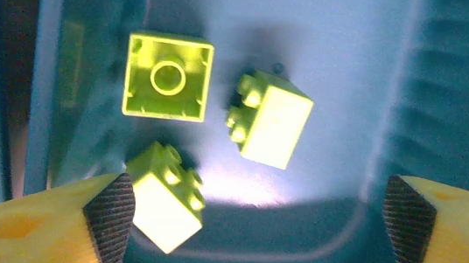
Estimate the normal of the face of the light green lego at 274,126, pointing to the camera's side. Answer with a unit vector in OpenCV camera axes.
(0.11, 0.38, -0.92)
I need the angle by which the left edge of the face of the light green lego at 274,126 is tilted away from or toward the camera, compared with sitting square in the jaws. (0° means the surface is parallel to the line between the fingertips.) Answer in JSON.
{"direction": "toward", "degrees": 10}
